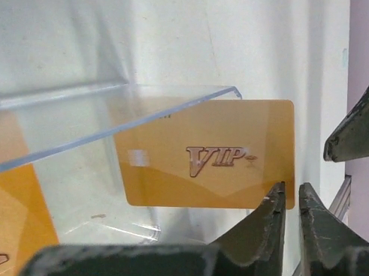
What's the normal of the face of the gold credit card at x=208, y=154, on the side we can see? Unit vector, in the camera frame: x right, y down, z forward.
x=-0.38, y=0.25, z=-0.89

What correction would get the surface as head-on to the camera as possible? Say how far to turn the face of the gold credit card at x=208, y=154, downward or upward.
Turn it 18 degrees up

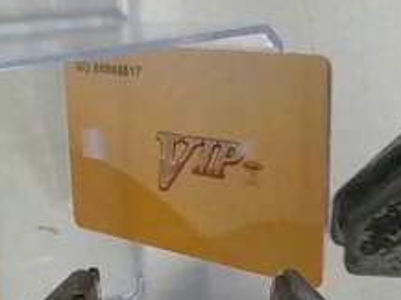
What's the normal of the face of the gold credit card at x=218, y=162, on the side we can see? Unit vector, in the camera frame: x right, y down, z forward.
x=-0.62, y=0.13, z=-0.77

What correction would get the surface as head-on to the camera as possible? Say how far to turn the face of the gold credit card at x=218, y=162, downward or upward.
Turn it 10 degrees up

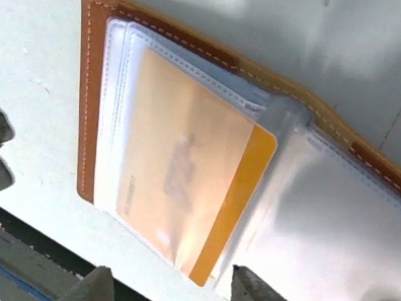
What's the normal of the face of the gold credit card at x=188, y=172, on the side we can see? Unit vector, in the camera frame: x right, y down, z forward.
x=-0.54, y=0.44, z=-0.71

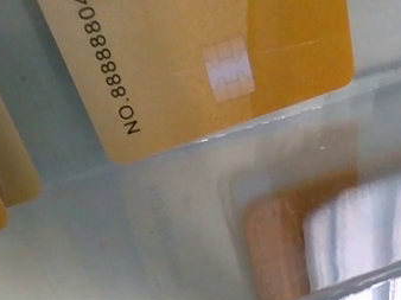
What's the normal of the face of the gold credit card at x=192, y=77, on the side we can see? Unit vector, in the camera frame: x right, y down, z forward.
x=0.23, y=0.32, z=-0.92

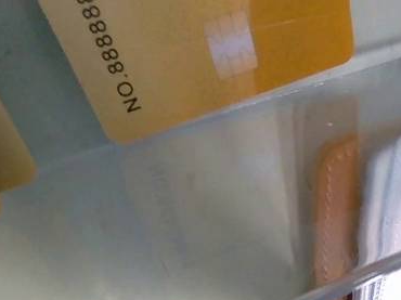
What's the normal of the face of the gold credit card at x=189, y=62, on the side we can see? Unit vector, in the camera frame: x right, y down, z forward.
x=0.27, y=0.36, z=-0.89

